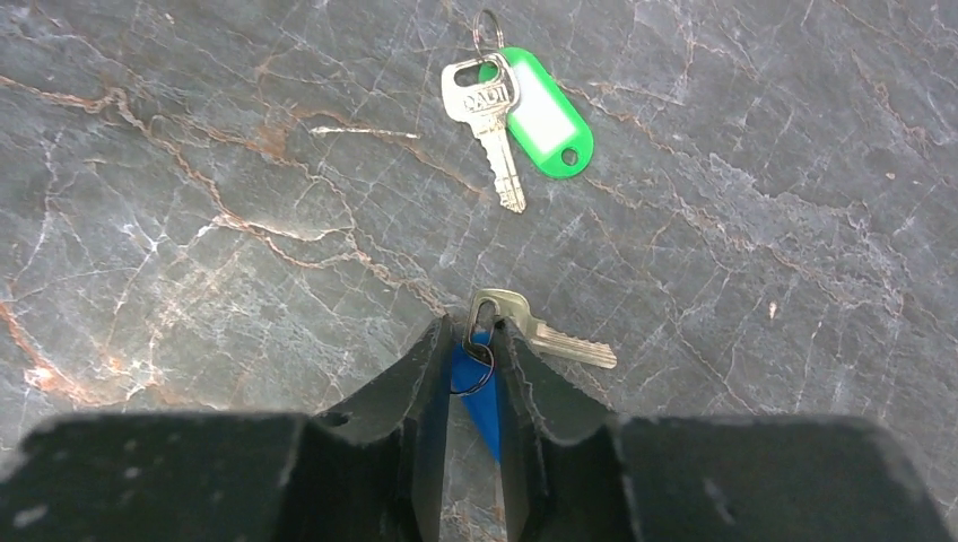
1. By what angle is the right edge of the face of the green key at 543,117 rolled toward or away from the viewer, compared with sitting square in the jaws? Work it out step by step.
Normal (right, down, forward): (0.10, 0.00, -0.99)
Line between the fingertips: (1.00, 0.00, 0.00)
Result: 6 deg away
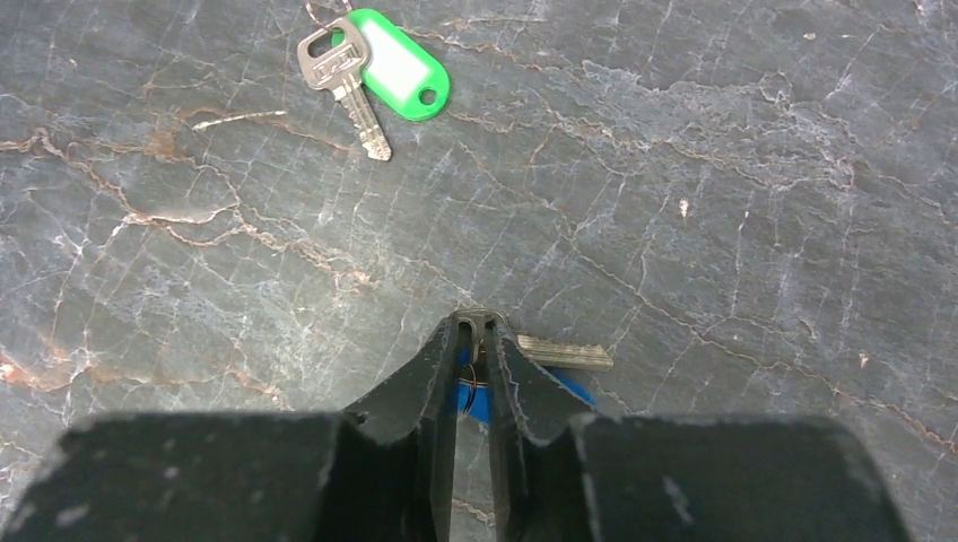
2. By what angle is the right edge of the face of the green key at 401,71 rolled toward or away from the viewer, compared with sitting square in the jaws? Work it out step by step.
Normal (right, down, forward): (-0.10, -0.04, -0.99)
Line between the fingertips: (1.00, 0.00, 0.00)
Result: 6 deg toward
